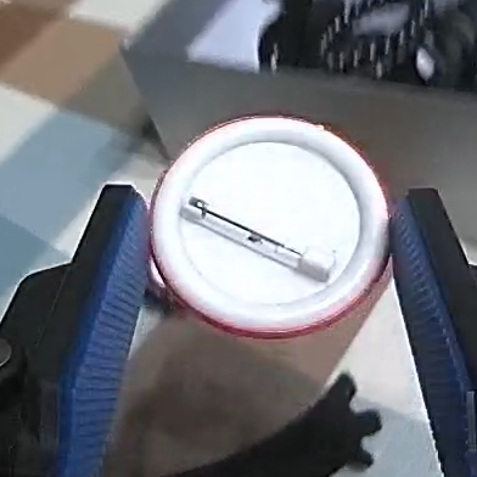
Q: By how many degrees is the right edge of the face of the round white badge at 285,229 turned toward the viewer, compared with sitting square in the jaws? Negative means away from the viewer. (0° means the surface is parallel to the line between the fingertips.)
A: -3
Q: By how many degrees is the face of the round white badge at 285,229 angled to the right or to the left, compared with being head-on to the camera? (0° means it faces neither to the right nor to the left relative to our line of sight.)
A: 4° right
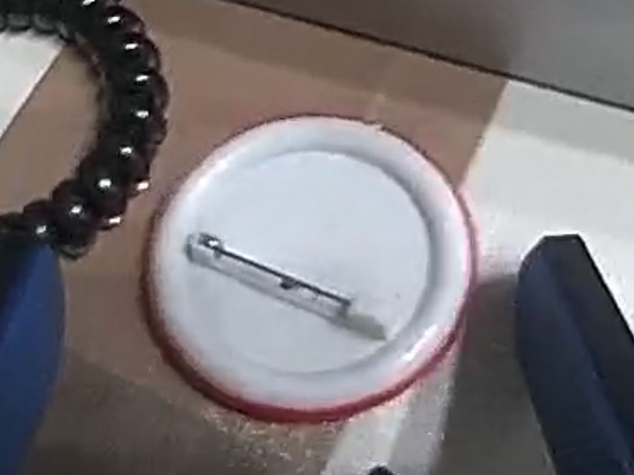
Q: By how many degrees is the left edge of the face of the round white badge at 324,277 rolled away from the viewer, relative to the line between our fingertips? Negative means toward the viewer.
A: 4
